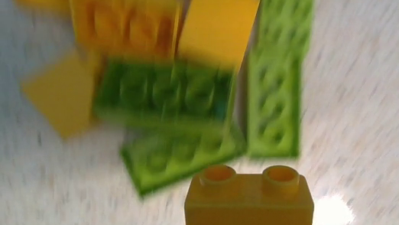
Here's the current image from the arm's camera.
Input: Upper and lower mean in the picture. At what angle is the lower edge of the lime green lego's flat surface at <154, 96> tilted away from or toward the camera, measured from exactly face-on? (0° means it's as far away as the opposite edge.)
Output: Toward by 24 degrees
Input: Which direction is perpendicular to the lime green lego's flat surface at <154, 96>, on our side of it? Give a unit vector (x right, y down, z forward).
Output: [-0.05, -0.35, -0.93]
